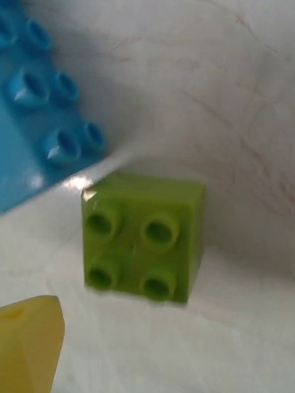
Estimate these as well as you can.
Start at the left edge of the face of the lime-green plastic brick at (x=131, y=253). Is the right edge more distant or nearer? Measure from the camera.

nearer

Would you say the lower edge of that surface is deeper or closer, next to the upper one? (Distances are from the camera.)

deeper

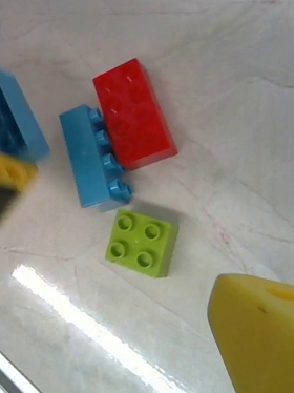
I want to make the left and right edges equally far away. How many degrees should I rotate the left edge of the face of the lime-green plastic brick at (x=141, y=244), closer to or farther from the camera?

turn it 18 degrees closer to the camera

